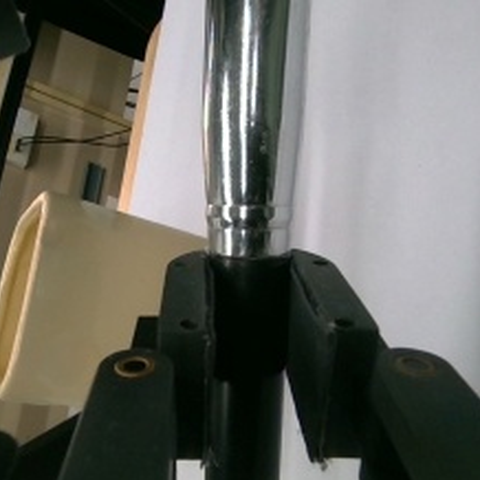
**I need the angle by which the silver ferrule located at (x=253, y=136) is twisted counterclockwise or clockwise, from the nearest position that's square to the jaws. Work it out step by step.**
Ends: upper (x=259, y=0); lower (x=248, y=257)
Axis, lower to upper (right, down, forward): [0.04, -0.98, -0.18]
Fingers: [-0.08, -0.25, 0.96]
Result: 1 degree clockwise

